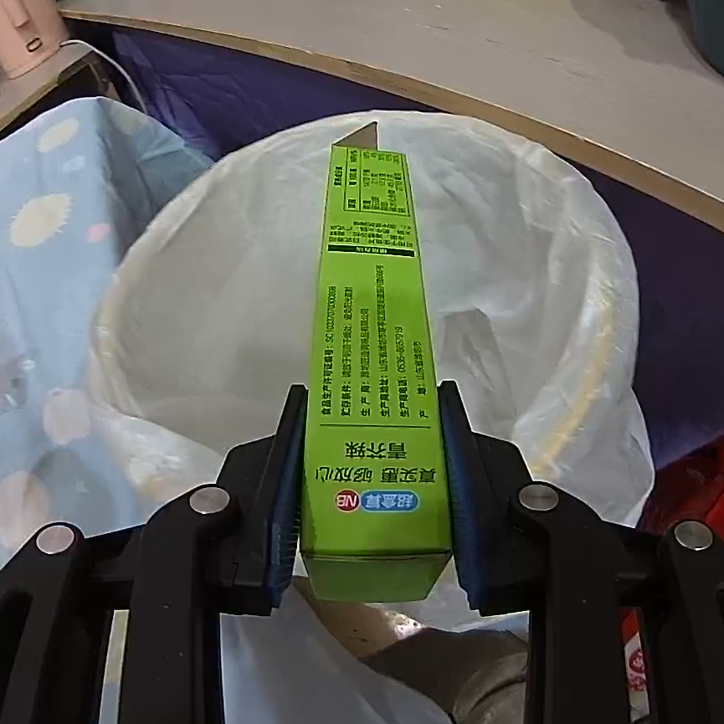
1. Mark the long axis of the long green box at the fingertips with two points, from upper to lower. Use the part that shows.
column 371, row 125 and column 374, row 601
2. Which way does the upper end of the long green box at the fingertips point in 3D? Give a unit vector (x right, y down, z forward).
(0.01, -0.82, 0.57)
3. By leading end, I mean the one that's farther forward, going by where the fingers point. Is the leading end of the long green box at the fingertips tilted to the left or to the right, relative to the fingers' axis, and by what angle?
0 degrees.
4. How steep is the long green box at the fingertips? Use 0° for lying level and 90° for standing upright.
7 degrees.
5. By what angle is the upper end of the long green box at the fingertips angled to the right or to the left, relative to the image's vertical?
0 degrees.
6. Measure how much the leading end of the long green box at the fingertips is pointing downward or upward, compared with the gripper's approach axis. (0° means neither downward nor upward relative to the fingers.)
Upward by 31 degrees.
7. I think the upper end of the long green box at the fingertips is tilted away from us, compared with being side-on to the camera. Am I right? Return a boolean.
True
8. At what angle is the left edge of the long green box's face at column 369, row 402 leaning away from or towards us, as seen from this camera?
0 degrees.
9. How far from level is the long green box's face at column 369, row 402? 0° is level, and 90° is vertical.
14 degrees.
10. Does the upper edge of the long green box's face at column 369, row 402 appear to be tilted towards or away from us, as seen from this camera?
Away from us.
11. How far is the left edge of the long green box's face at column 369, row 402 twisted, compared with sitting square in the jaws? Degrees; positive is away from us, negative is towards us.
0
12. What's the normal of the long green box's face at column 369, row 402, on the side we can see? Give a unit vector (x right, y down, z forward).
(-0.01, -0.57, -0.82)
